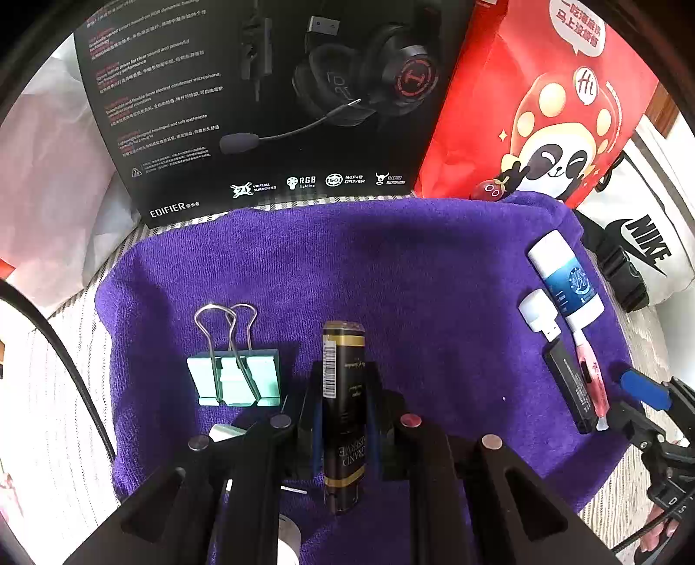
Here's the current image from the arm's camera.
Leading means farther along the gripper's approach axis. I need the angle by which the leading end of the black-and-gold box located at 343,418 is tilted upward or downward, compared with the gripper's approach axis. Upward by 68 degrees
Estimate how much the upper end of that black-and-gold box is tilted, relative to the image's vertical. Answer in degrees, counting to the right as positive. 0
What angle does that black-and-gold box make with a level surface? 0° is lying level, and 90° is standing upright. 18 degrees
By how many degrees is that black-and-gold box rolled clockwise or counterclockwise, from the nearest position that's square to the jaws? 0 degrees
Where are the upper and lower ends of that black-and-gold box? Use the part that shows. 342,320 and 343,514
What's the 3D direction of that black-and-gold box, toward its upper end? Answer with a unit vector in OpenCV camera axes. [0.00, -0.98, 0.18]
